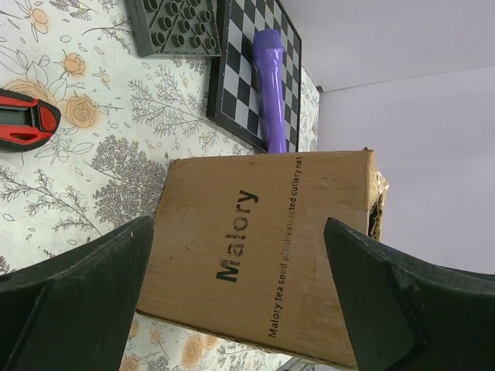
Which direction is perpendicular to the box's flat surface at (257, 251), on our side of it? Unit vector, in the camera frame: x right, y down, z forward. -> (-0.44, -0.38, -0.82)
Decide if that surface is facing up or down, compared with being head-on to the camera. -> Up.
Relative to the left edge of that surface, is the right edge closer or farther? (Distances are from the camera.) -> Closer.
